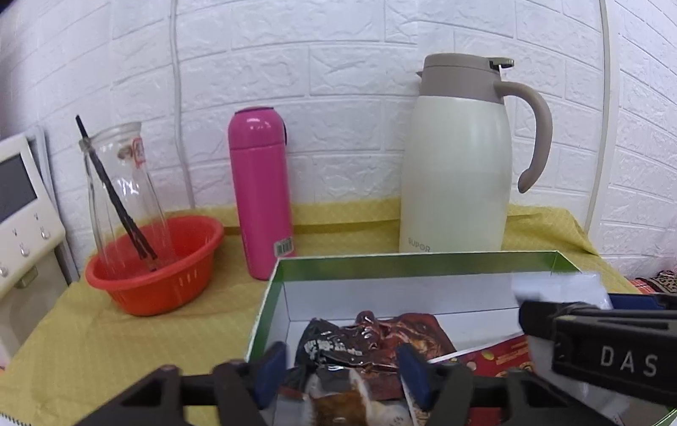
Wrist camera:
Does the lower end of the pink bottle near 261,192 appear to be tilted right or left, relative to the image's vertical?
right
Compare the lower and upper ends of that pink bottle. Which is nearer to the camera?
upper
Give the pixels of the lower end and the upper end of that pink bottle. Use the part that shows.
276,277 and 251,107
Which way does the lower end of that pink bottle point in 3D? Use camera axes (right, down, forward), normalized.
[0.08, 0.96, 0.27]
